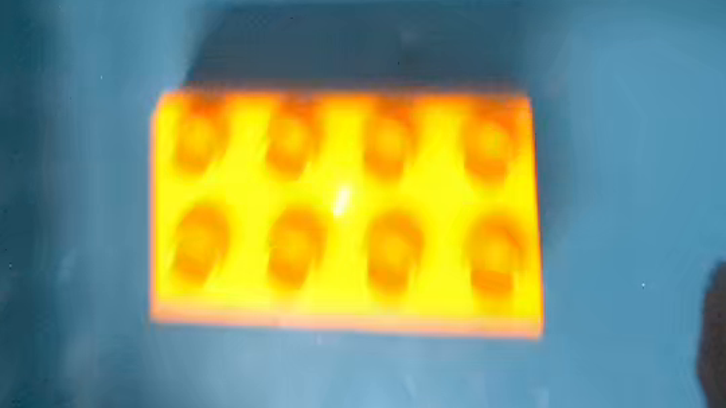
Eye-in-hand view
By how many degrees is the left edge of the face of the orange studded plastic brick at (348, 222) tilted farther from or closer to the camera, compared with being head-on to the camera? 5° farther from the camera
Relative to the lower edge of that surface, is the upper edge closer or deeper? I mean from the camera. Closer
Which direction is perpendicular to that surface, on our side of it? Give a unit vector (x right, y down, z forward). (-0.07, 0.21, -0.97)
